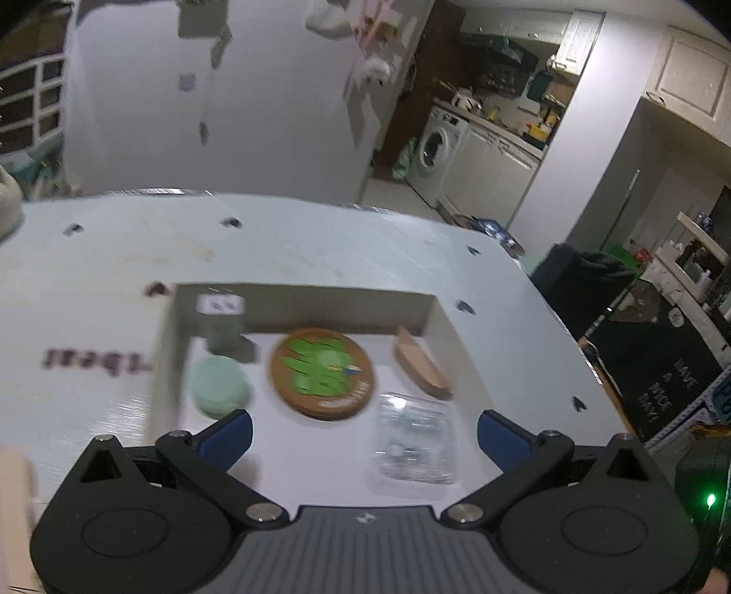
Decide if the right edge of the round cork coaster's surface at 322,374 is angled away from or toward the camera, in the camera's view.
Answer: Away from the camera.
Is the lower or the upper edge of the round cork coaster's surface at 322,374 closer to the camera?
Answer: The lower edge.
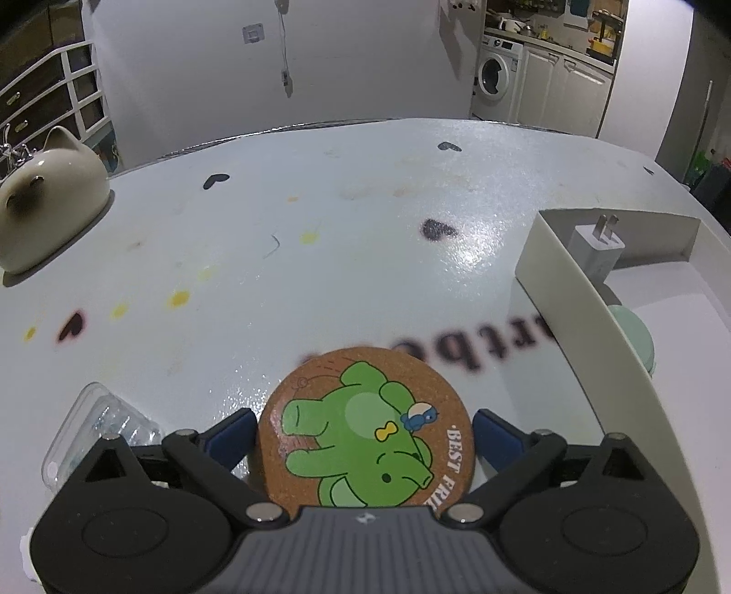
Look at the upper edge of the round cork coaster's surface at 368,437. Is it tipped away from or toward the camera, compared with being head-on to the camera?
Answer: Away from the camera.
